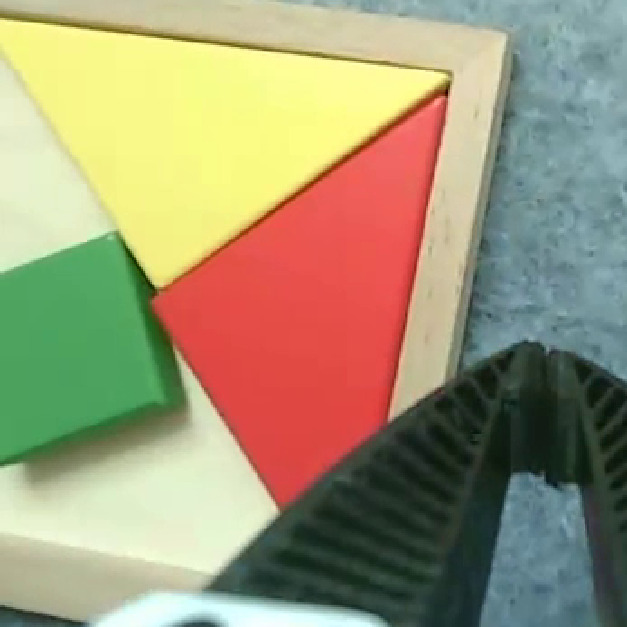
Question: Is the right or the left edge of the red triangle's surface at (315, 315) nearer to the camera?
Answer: the right edge

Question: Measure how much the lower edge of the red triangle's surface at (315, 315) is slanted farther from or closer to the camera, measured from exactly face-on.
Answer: 1° closer to the camera

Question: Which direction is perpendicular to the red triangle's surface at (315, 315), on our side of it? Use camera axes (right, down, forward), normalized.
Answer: [-0.36, -0.01, -0.93]

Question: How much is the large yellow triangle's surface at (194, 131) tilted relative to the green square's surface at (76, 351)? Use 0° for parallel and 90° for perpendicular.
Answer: 1°

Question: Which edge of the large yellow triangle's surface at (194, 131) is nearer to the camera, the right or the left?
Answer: the right edge

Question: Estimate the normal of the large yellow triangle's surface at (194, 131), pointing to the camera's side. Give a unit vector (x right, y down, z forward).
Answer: [-0.38, -0.03, -0.92]

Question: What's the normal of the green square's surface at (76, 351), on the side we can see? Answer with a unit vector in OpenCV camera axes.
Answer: [-0.41, -0.04, -0.91]

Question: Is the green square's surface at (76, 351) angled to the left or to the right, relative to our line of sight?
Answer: to the left

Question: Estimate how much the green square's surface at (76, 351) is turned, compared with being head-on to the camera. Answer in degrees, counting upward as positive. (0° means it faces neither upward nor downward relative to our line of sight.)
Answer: 1

